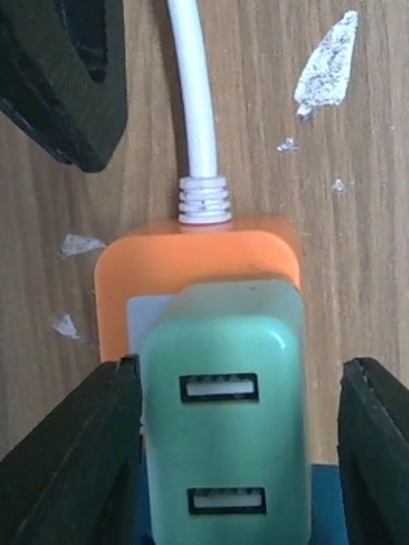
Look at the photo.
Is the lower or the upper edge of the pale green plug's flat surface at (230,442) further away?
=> The lower edge.
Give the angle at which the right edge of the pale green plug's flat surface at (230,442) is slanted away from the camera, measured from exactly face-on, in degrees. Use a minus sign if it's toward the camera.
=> -7
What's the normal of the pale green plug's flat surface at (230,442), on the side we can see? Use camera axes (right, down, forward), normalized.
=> x=-0.15, y=0.18, z=-0.97
